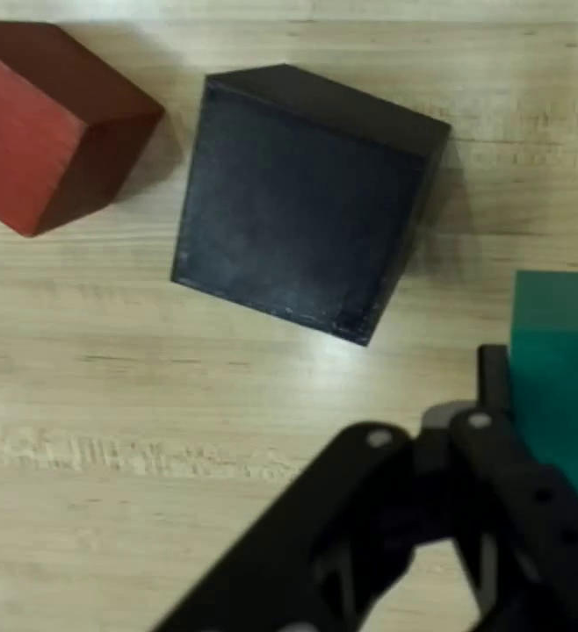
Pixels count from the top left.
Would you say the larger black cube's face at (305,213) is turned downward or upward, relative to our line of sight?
Downward
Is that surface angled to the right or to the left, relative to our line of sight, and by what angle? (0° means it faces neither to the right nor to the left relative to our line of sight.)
19° to the left
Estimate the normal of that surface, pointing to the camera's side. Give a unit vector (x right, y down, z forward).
[-0.33, 0.39, -0.86]
